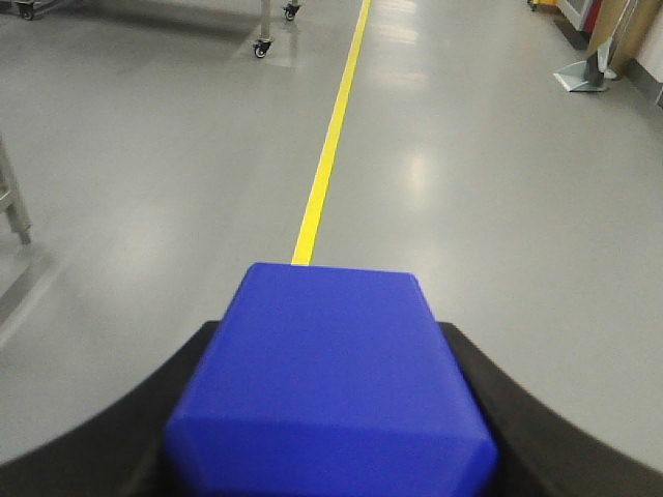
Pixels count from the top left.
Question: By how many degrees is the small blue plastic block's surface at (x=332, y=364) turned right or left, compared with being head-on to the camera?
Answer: 6° right

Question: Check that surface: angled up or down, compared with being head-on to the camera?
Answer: up

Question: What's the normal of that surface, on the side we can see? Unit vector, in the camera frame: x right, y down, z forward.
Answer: (0.06, -0.92, -0.38)

